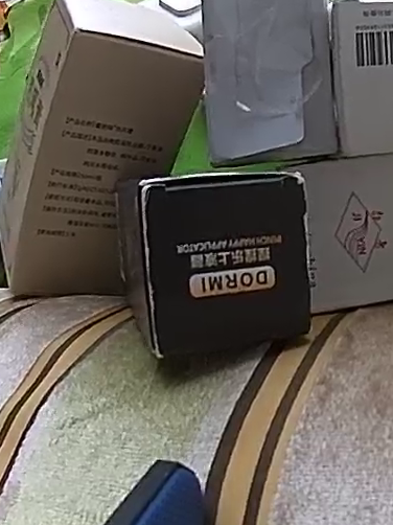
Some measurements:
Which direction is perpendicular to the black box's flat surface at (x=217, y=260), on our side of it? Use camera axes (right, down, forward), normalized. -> x=0.10, y=-0.05, z=-0.99
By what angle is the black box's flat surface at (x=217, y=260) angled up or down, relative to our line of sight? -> 3 degrees up
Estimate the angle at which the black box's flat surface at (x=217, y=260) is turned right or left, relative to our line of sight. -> 7 degrees right
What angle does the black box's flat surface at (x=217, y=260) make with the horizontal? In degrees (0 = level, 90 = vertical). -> 46 degrees
